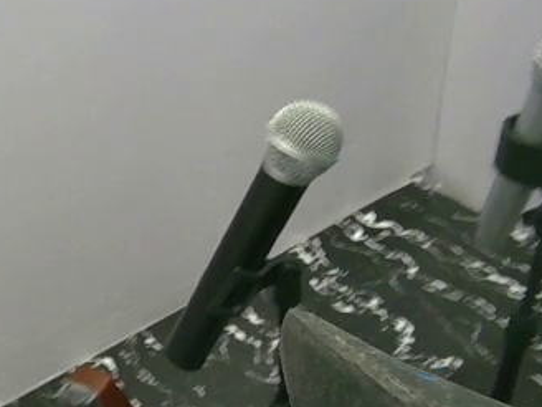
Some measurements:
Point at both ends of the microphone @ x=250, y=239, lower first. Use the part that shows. x=178, y=367 and x=324, y=104
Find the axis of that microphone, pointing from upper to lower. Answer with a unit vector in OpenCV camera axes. [-0.43, 0.81, 0.40]
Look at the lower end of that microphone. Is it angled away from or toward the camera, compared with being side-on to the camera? Away.
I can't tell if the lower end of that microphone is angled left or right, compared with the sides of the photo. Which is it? Left.
